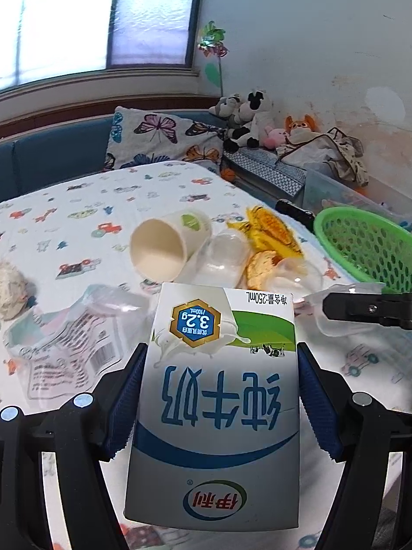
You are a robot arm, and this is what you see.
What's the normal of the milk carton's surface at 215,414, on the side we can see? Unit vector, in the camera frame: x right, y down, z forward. (0.02, -0.64, -0.76)
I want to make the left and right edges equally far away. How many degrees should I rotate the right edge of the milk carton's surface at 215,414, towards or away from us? Turn it 3° towards us
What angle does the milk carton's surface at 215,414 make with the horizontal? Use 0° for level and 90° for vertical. 9°
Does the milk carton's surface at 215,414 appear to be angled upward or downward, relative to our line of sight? Upward
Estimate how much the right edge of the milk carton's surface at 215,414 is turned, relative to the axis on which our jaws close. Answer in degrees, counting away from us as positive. 3
